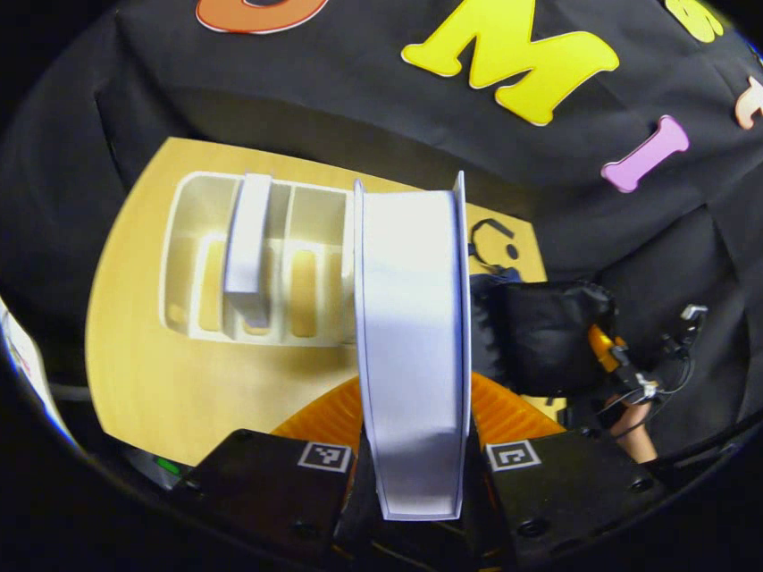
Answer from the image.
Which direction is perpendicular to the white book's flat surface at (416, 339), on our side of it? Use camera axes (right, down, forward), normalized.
x=-0.08, y=-0.06, z=-1.00
